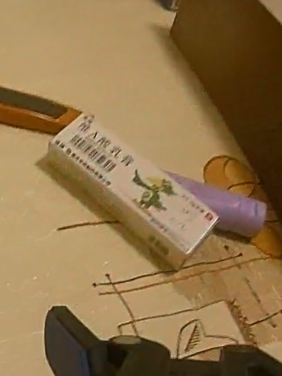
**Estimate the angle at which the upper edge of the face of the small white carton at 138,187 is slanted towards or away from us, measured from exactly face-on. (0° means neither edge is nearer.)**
away from us by 30°

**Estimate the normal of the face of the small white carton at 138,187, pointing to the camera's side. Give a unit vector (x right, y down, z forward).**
(0.14, -0.50, -0.85)

